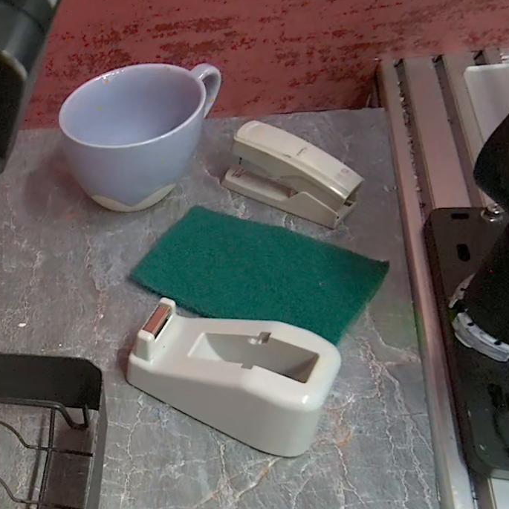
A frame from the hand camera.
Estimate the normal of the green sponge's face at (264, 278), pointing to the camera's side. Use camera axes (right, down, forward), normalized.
(0.12, -0.73, -0.67)

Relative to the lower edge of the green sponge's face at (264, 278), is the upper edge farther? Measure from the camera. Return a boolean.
true

